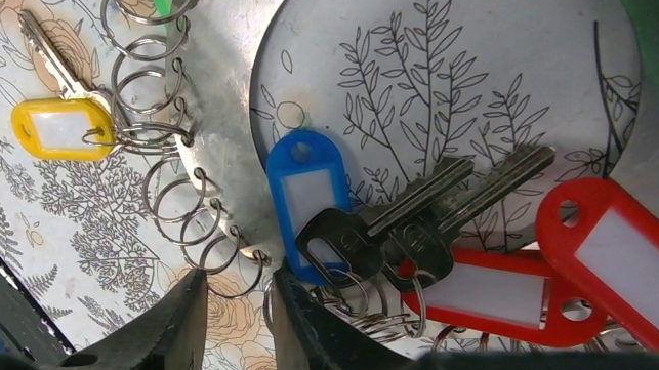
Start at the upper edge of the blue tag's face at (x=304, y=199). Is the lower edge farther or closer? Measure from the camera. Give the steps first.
Normal (right, down, forward): [-0.12, 0.29, -0.95]
Result: Farther
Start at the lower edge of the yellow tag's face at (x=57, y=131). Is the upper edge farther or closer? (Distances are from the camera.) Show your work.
Normal (right, down, forward): [-0.25, 0.39, -0.89]
Result: Closer
